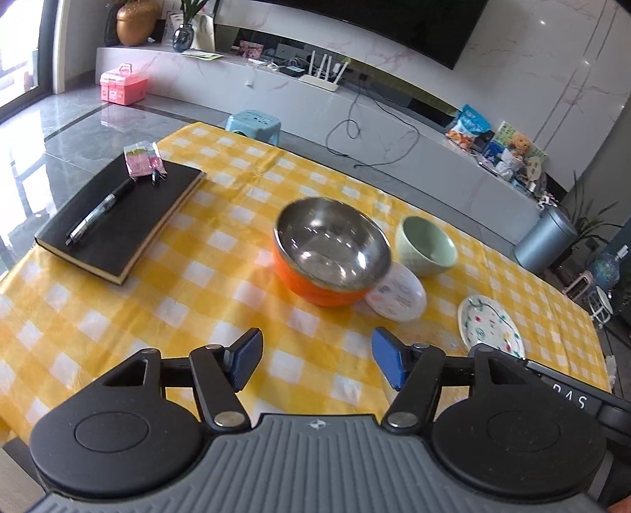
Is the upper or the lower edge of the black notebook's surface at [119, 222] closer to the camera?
lower
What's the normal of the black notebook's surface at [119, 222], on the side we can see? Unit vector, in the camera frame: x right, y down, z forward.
(0.34, -0.64, -0.69)
